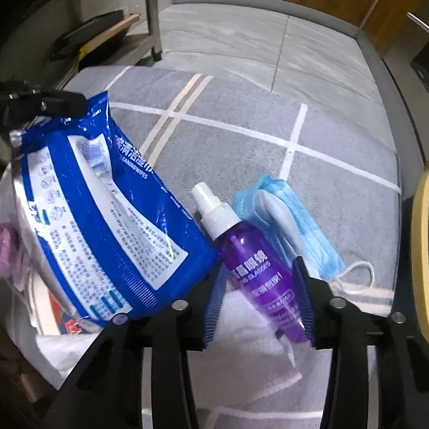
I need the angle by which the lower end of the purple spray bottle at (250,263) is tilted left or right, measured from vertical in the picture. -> right by 35 degrees
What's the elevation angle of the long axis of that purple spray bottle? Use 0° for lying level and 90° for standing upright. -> 0 degrees
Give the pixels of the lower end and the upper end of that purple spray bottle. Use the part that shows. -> (307,339) and (198,183)
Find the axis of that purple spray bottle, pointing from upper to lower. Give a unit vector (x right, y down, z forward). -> (0.53, 0.81, -0.27)
